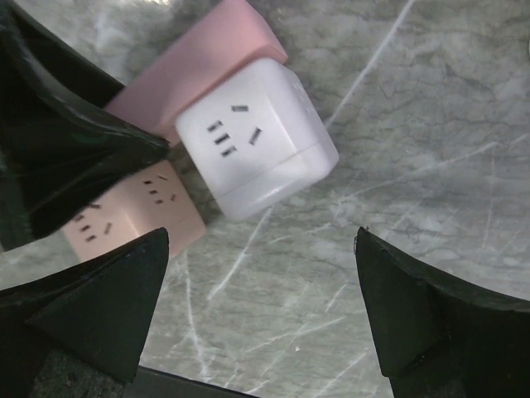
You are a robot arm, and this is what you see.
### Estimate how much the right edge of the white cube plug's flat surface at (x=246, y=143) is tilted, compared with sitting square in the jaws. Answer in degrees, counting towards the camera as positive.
15

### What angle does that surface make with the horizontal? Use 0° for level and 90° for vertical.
13 degrees.

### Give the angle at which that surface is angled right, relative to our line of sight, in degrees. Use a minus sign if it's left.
-20

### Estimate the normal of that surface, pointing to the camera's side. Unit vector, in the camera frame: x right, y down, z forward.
(-0.30, 0.21, -0.93)

